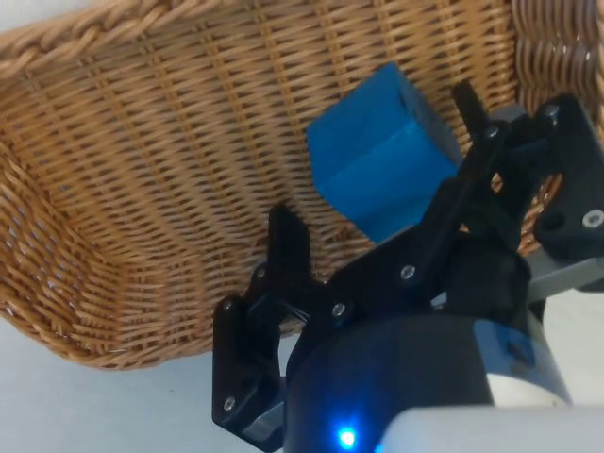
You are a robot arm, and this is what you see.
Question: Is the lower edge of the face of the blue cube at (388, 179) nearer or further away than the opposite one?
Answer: Further away

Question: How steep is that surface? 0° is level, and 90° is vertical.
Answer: 5 deg

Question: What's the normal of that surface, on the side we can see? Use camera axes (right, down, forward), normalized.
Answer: [-0.03, 0.65, -0.76]

